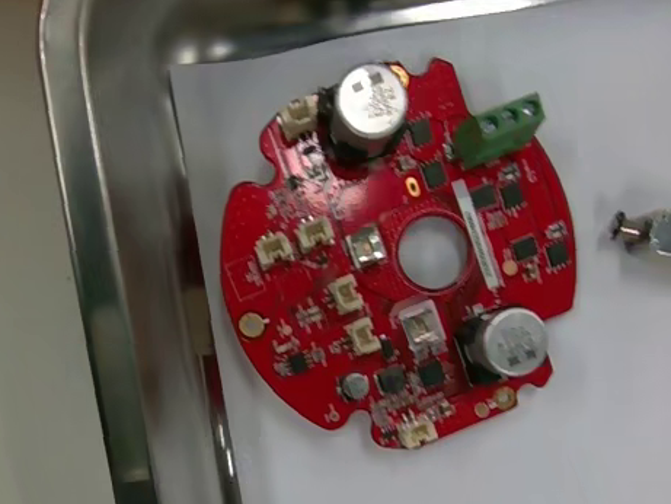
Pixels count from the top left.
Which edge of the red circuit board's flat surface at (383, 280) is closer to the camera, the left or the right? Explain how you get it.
Normal (right, down, forward): [0.12, -0.16, -0.98]
Result: the left edge
